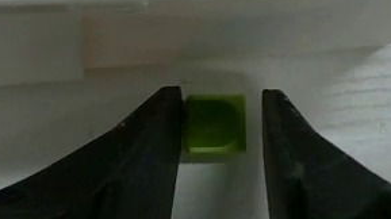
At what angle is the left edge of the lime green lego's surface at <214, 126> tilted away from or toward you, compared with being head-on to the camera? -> toward by 2°
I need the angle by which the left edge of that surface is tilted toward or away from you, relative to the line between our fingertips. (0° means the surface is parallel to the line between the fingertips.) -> toward by 6°
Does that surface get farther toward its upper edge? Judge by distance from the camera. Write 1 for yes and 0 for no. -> 1
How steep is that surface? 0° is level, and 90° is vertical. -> 9°
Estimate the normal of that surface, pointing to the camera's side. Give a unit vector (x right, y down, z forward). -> x=0.00, y=-0.19, z=-0.98
